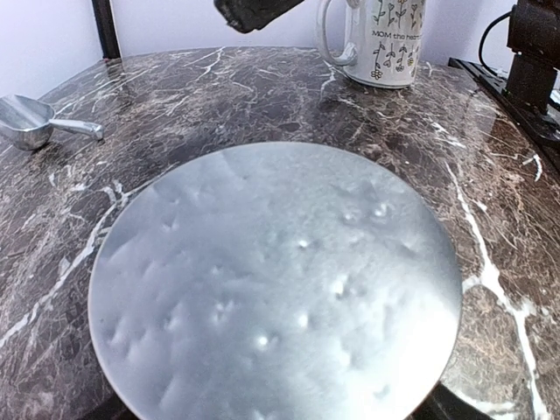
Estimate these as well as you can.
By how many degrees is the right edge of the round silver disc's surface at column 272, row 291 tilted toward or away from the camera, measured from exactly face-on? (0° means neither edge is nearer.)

Toward by 3 deg

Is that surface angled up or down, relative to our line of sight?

Up

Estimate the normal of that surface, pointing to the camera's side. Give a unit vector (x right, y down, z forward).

x=-0.03, y=-0.68, z=-0.73

